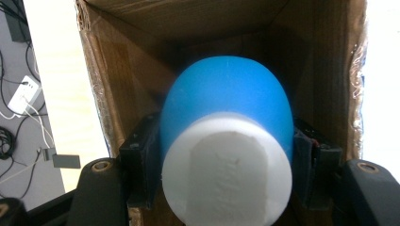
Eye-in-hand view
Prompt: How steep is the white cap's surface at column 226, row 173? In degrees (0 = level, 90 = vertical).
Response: 6 deg.

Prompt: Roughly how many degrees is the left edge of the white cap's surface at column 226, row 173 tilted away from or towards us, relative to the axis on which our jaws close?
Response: 6 deg away.

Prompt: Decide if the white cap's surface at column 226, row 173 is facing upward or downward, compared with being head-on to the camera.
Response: Down.

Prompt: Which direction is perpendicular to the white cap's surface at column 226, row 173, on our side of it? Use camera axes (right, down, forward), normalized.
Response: x=-0.10, y=0.13, z=-0.99

